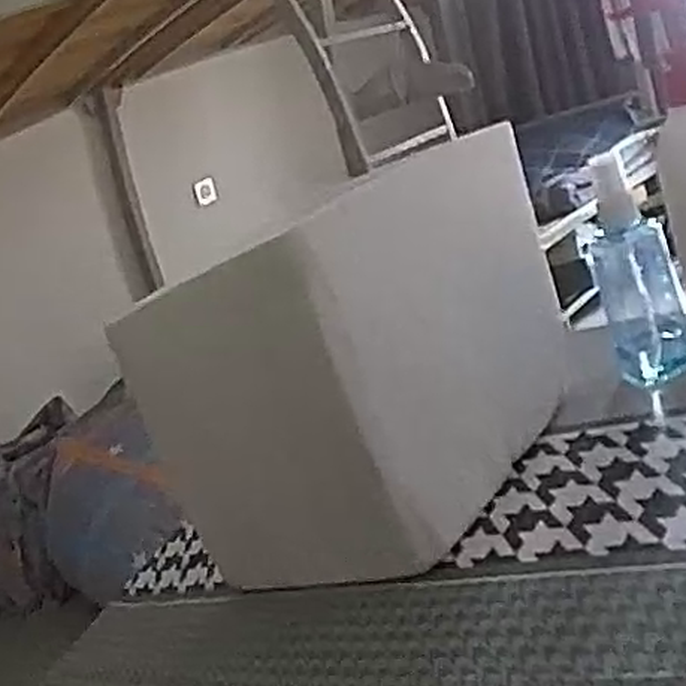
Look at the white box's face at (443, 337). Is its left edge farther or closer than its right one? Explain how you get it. Normal (right, down, forward): [0.69, -0.15, -0.71]
Result: Closer
